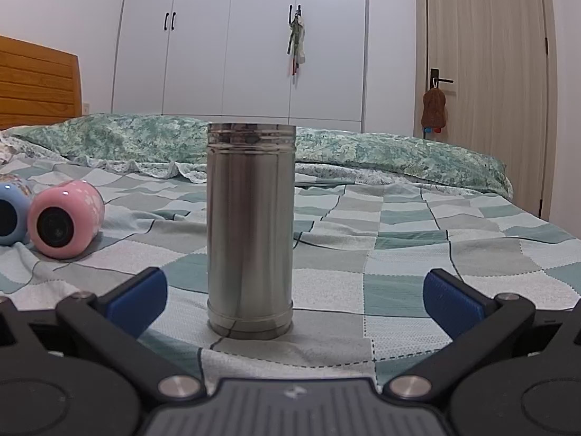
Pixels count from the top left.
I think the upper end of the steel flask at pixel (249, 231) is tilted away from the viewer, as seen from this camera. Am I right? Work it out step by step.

Ends: upper (253, 122); lower (248, 339)
Axis, lower to upper (right, down, forward): [0.04, -0.99, -0.15]
Result: No.

